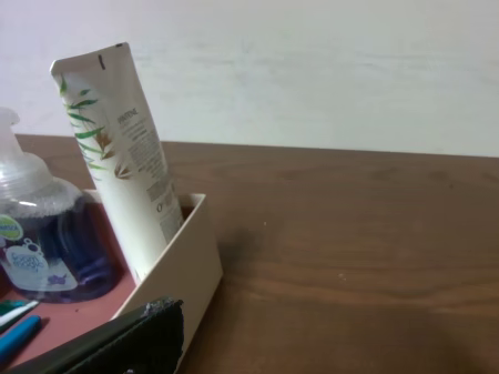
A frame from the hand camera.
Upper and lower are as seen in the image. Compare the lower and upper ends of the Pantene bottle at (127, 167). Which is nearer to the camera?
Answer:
The upper end.
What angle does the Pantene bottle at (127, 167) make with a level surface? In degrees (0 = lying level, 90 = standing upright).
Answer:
84 deg.
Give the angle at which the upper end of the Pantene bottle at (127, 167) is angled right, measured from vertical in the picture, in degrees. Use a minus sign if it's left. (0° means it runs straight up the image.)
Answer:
-19
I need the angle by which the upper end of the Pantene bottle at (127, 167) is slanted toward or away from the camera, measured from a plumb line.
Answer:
6 deg away from the camera.
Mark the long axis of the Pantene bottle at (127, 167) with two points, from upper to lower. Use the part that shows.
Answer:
(85, 45) and (164, 273)
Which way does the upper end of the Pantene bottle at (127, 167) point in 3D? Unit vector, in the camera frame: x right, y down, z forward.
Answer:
x=-0.16, y=-0.90, z=-0.40
